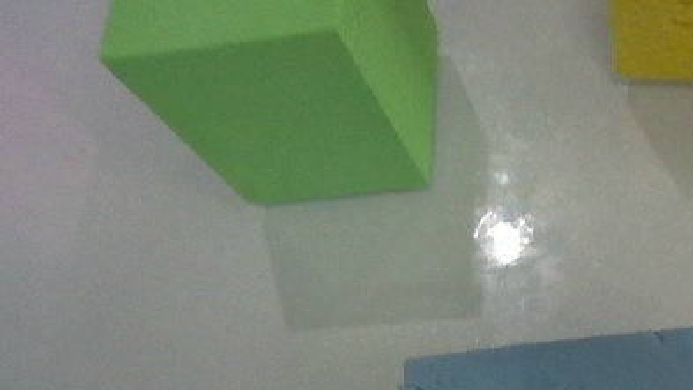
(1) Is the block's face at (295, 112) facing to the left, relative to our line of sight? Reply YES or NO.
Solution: YES
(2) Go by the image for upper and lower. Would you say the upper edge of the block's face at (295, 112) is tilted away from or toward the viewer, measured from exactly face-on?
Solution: Toward the viewer.
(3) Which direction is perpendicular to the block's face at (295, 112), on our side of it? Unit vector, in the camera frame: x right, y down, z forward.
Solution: (-0.08, 0.85, -0.52)
